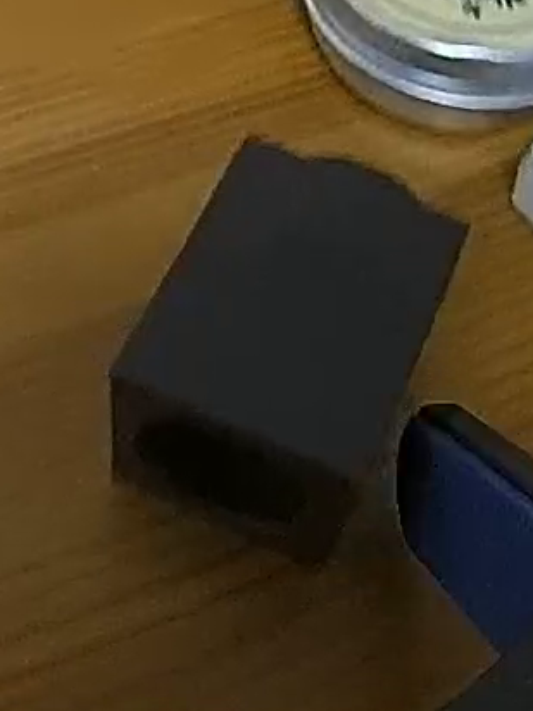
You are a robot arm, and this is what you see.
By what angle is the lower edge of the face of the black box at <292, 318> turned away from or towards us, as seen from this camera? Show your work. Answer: Normal (right, down, forward): (0.09, -0.56, -0.82)
Result: towards us by 36°
